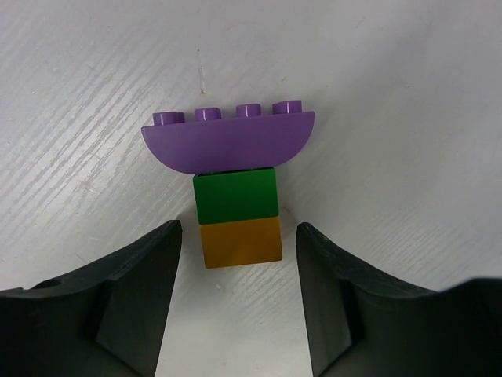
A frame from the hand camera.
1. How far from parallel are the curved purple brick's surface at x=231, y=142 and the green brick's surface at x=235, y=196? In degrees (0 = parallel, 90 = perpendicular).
5 degrees
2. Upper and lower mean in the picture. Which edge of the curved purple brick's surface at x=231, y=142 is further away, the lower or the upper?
lower
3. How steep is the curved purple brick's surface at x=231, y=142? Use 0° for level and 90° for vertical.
7 degrees
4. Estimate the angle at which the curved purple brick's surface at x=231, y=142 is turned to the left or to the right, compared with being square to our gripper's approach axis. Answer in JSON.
{"direction": "right", "degrees": 5}
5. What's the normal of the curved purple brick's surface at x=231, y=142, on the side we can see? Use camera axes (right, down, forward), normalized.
(0.08, 0.34, -0.94)
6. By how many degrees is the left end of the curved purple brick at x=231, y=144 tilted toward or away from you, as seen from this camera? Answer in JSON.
{"direction": "none", "degrees": 0}
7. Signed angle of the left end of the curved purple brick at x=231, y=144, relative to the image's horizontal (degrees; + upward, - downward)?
-6
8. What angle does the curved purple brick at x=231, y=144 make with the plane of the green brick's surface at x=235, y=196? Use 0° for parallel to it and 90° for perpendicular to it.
2 degrees
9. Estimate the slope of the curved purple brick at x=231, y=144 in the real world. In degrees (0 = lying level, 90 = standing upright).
0 degrees
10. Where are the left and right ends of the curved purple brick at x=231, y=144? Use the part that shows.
x=145, y=153 and x=315, y=136
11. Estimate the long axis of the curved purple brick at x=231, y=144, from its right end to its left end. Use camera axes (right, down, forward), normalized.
(-0.99, 0.10, -0.05)
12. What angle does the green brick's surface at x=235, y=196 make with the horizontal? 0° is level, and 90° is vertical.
3 degrees
